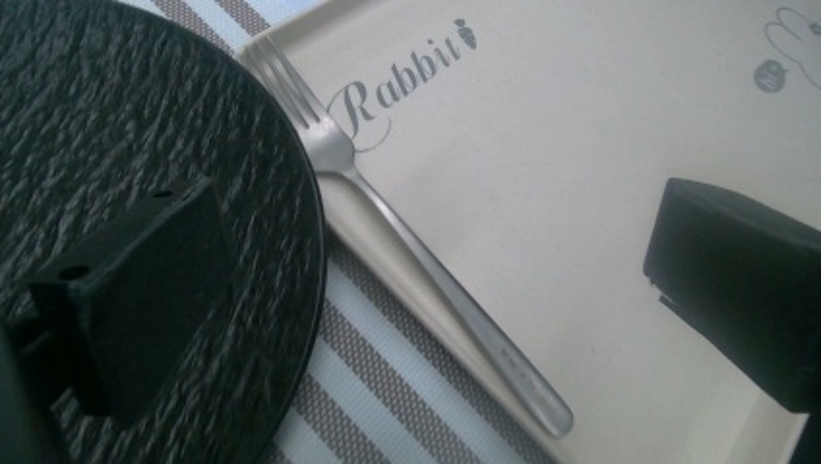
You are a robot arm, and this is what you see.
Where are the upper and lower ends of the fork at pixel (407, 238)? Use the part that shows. (247, 46) and (568, 430)
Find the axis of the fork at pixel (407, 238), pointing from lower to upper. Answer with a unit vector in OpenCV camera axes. x=-0.63, y=-0.75, z=0.18
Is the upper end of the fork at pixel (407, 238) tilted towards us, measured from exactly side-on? No
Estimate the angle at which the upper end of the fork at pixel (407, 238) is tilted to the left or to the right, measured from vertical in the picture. 40 degrees to the left
